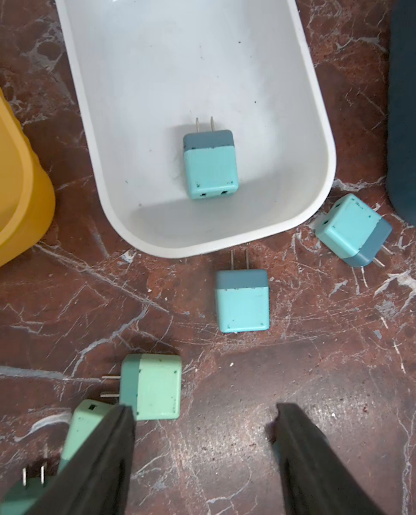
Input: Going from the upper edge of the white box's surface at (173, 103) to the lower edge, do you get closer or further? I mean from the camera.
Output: closer
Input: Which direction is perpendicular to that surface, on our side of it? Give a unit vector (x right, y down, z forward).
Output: [0.09, -0.08, -0.99]
